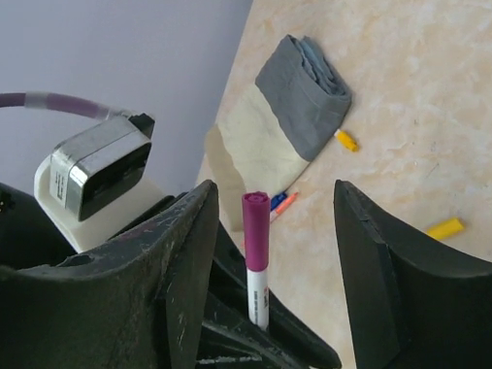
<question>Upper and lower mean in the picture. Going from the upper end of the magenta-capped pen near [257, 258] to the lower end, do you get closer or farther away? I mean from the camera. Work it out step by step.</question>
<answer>Ends: lower [259, 330]; upper [255, 192]
Axis, upper to lower (right, down, forward): x=0.04, y=0.80, z=0.60
Result: Farther away.</answer>
